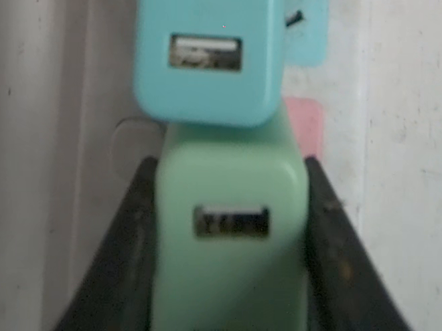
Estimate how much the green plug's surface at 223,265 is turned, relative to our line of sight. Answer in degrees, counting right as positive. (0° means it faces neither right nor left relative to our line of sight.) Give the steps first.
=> Normal (right, down, forward): (-0.04, 0.44, -0.90)
Result: -3
